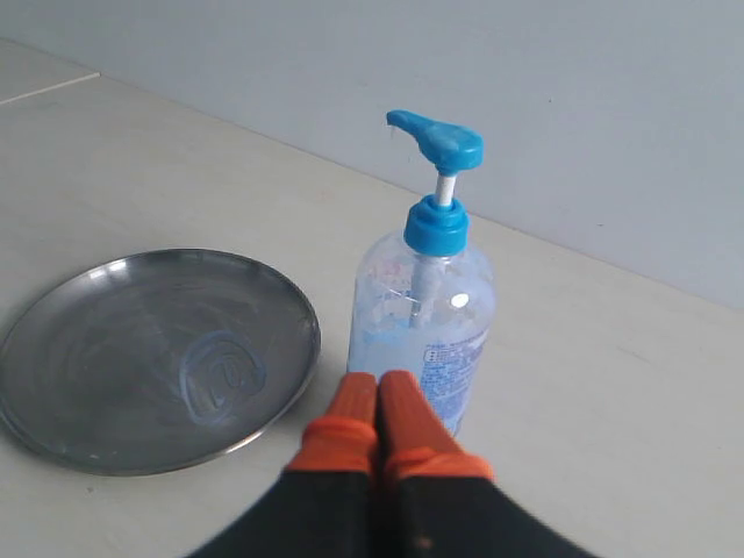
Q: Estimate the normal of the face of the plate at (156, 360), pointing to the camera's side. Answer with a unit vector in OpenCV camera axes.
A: (0.10, -0.76, -0.64)
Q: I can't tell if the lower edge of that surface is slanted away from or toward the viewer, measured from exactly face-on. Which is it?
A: Toward the viewer
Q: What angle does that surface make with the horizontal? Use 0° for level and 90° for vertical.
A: 1 deg
